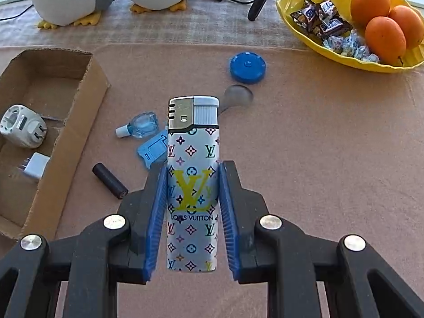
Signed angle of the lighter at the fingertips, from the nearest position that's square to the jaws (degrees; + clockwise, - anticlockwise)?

1

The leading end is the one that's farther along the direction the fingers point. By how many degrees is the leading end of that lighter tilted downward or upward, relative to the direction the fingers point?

up by 65°

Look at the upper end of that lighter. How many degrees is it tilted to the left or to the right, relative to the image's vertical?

right by 1°

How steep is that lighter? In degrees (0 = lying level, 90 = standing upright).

23°

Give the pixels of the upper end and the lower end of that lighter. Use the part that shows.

(196, 96) and (193, 271)

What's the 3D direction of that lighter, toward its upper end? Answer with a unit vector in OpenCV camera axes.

(0.01, -1.00, -0.05)

